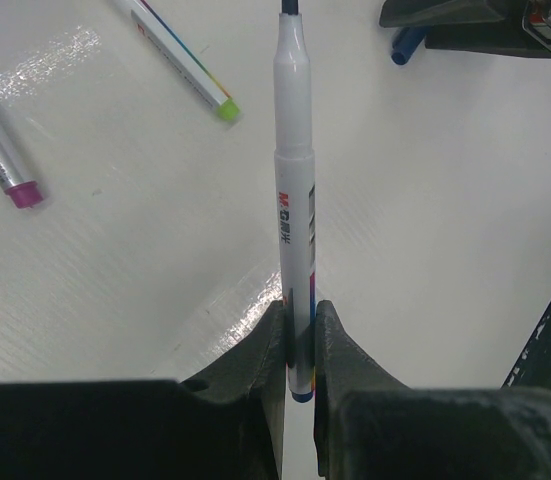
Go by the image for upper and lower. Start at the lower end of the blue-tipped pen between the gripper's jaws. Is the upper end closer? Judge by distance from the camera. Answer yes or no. yes
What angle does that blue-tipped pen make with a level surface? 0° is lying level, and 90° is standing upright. 26 deg
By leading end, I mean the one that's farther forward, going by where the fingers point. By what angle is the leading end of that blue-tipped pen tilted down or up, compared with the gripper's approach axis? up by 74 deg
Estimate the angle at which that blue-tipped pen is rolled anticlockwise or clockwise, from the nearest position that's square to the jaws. 0 deg
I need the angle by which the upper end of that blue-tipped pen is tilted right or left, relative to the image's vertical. left by 2 deg
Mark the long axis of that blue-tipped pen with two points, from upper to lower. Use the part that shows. (289, 0) and (303, 402)
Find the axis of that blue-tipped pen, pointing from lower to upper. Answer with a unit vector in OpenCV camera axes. x=-0.06, y=-0.86, z=-0.51
